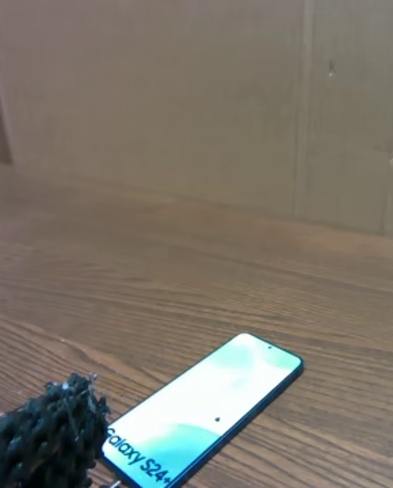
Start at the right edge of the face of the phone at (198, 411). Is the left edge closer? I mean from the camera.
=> Nope
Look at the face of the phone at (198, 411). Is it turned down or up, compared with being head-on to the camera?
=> Up
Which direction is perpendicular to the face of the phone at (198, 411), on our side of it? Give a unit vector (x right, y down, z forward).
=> (-0.09, -0.91, -0.41)
